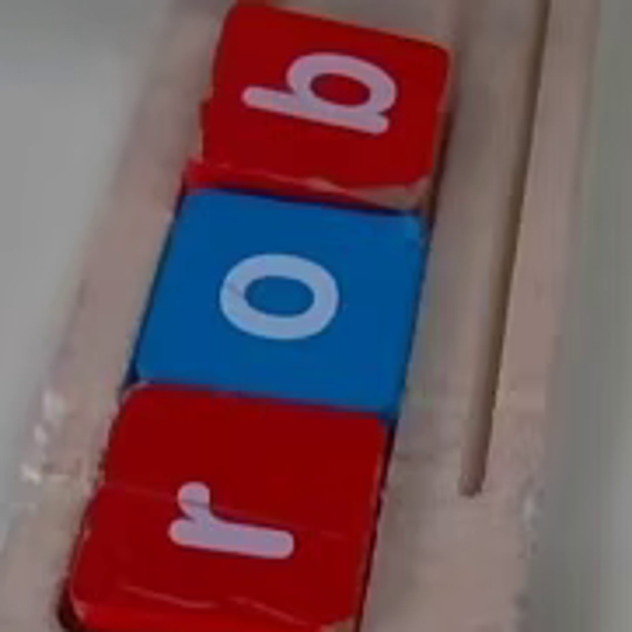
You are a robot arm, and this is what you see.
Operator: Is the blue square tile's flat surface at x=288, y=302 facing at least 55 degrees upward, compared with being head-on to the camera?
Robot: Nope
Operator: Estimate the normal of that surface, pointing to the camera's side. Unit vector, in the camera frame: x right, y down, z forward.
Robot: x=0.02, y=-0.66, z=-0.75
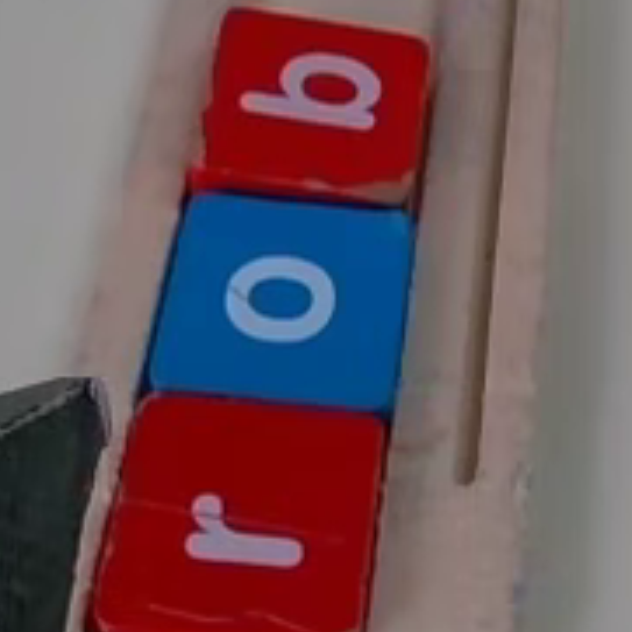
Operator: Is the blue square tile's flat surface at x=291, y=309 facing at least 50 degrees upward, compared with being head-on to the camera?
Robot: Nope
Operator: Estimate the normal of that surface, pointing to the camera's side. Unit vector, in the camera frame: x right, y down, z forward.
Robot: x=0.02, y=-0.53, z=-0.85
